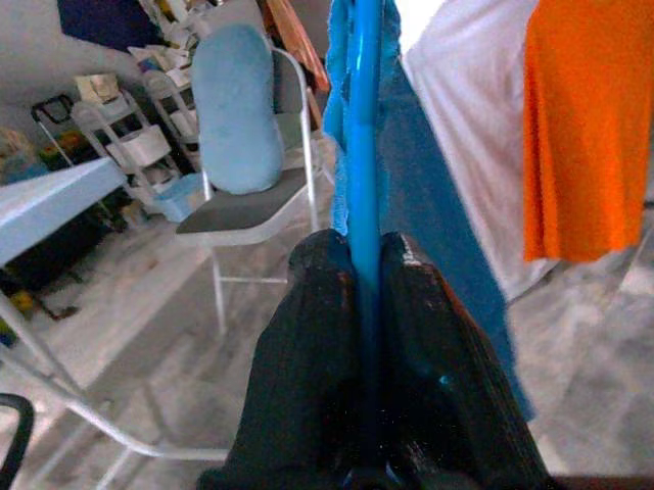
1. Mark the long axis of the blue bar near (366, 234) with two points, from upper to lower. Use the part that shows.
(359, 0) and (373, 466)
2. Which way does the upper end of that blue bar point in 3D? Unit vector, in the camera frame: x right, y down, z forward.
(0.00, -0.96, 0.29)
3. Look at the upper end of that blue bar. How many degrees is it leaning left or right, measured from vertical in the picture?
Left by 2 degrees.
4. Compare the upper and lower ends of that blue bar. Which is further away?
Upper.
